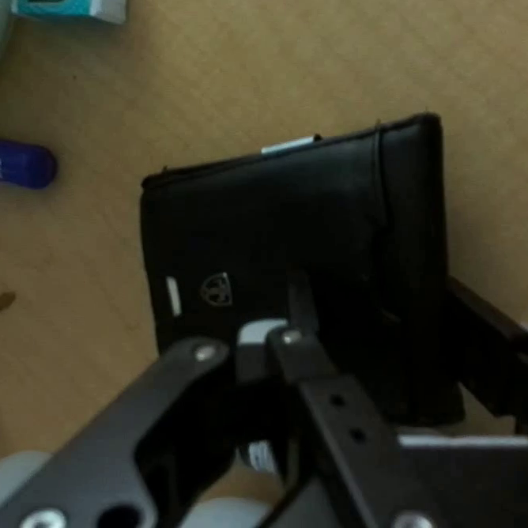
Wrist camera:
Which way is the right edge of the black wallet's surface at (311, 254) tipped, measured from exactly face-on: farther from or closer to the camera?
Closer to the camera.
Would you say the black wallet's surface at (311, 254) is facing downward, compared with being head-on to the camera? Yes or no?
Yes.
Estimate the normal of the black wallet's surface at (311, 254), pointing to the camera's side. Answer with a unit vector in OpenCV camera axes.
(-0.48, 0.18, -0.86)
